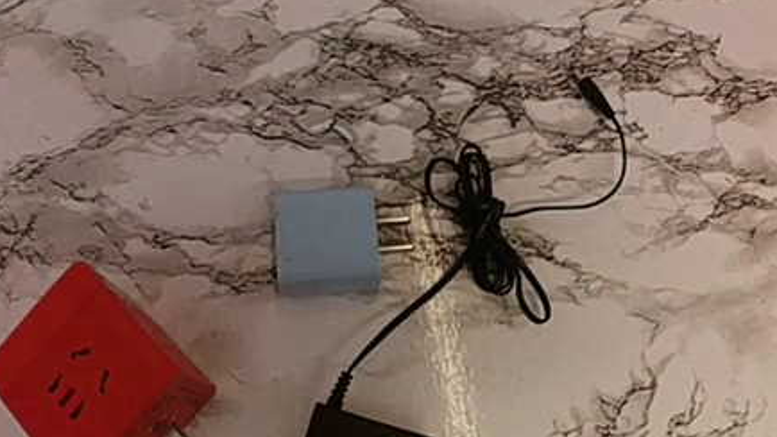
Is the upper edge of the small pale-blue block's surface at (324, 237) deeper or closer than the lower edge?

Deeper

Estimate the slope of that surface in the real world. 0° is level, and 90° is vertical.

1°

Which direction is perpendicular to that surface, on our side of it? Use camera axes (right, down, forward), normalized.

x=0.06, y=-0.36, z=-0.93

